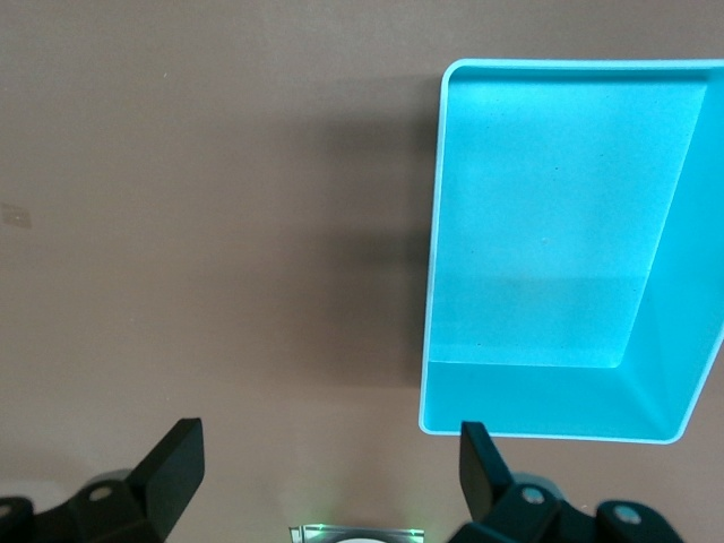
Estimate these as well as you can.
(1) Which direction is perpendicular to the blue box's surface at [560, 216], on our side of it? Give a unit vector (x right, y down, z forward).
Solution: (-0.07, 0.41, -0.91)
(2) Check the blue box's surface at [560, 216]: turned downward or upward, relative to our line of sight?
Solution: down
